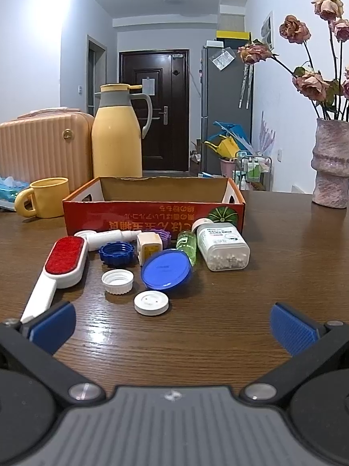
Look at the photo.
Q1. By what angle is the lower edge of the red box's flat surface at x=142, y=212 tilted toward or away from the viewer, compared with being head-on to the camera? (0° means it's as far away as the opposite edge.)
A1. Away from the viewer by 20°.

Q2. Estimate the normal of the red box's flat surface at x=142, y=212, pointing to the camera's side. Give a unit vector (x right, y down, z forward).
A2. (-0.06, 0.40, -0.91)

